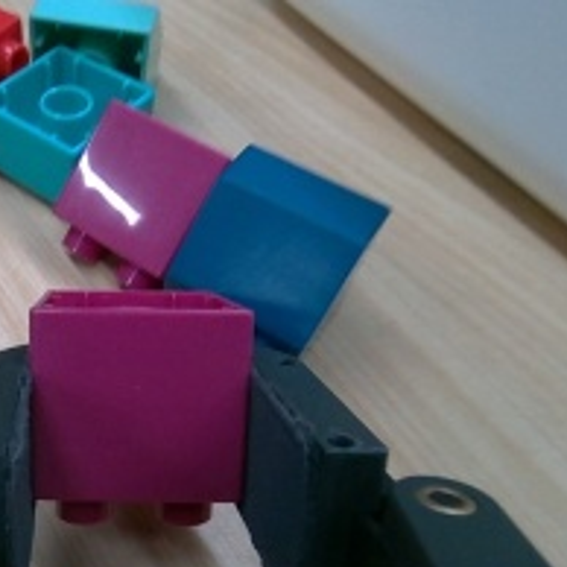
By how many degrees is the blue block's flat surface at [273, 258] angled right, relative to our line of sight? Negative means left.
-8
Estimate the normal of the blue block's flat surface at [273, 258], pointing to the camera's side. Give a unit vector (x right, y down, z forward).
[-0.12, 0.02, -0.99]
